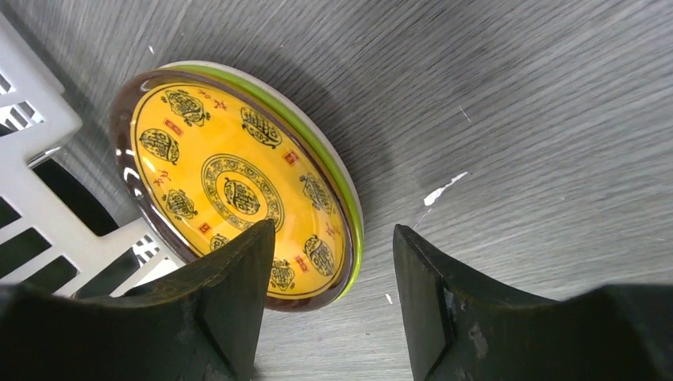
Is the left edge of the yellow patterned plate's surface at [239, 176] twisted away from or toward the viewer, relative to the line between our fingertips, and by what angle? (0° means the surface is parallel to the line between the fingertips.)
Away from the viewer by 24 deg

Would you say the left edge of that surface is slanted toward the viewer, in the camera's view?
No

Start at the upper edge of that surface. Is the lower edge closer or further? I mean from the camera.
Further

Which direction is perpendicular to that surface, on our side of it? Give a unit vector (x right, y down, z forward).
[-0.41, 0.56, -0.72]

